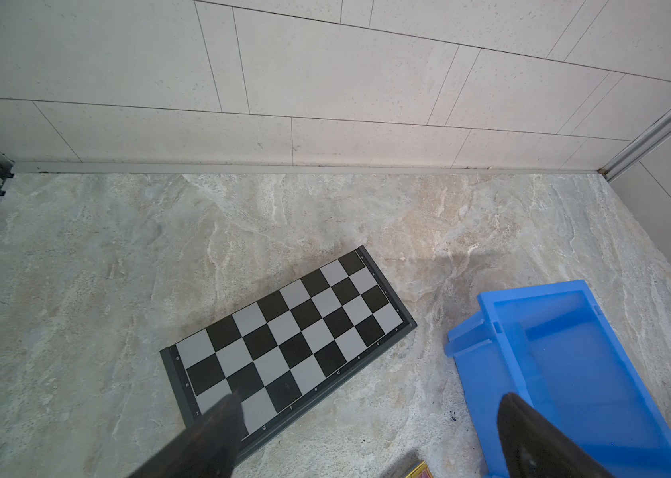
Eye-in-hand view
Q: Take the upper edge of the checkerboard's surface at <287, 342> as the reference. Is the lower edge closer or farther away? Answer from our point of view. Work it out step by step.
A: Normal (right, down, forward): (0.09, -0.53, -0.84)
Result: Closer.
